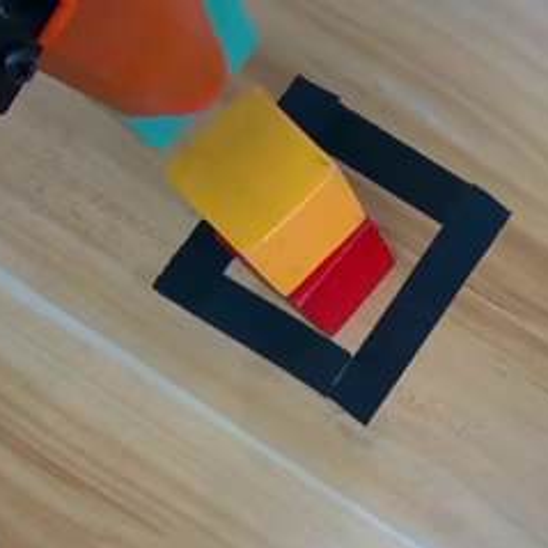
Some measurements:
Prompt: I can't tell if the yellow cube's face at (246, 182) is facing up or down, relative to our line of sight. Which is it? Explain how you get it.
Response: Normal (right, down, forward): (-0.26, -0.27, -0.93)
Result: Up.

